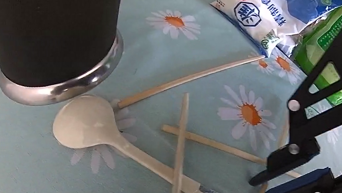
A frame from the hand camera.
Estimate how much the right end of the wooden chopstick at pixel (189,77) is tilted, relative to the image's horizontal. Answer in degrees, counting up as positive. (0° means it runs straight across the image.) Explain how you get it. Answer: Ends: right (263,56); left (117,106)
Result: 19
